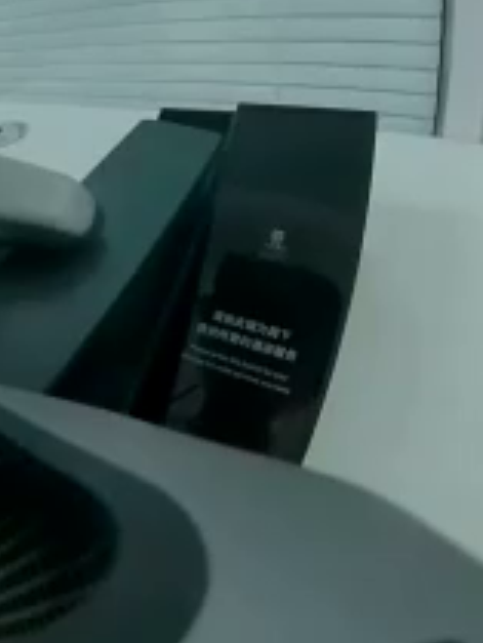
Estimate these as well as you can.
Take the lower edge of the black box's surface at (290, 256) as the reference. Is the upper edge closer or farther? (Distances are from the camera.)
farther

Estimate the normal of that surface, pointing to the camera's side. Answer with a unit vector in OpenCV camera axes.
[-0.02, -0.30, -0.95]

